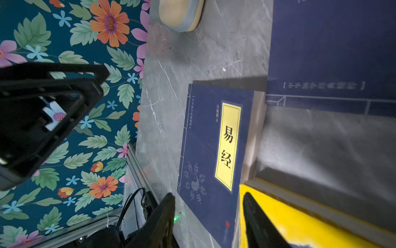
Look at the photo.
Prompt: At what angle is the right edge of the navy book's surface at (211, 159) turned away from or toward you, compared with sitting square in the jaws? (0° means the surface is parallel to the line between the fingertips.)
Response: Toward me by 52°.

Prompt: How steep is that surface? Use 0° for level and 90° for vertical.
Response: 5°.

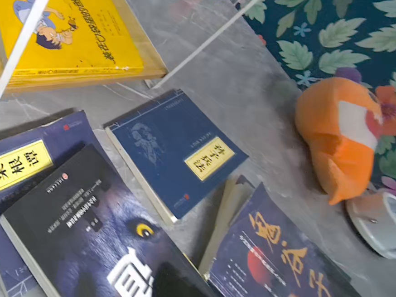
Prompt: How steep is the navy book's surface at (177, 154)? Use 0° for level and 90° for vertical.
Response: 6°.

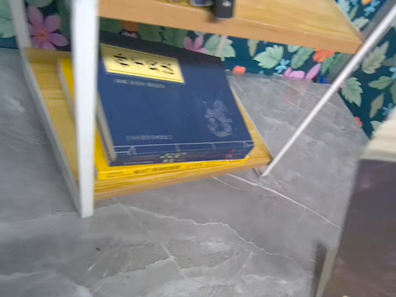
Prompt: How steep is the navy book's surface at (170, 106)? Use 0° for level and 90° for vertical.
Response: 11°.

